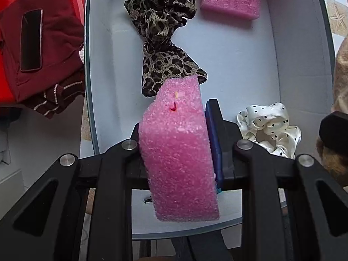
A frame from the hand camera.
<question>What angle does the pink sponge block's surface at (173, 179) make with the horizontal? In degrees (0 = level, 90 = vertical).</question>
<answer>16 deg.</answer>
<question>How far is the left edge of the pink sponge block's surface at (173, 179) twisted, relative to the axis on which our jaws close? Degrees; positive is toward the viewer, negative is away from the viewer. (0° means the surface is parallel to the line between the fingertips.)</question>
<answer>-6</answer>
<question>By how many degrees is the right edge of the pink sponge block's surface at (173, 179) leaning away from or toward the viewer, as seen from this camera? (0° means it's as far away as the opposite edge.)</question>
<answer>11 deg toward.</answer>
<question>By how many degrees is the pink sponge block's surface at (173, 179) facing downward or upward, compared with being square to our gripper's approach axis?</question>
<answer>13 deg up.</answer>
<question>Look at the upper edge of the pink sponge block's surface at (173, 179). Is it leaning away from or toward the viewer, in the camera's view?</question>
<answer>Toward.</answer>
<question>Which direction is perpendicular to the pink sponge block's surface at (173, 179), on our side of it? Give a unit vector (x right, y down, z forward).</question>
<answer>x=-0.15, y=0.39, z=-0.91</answer>
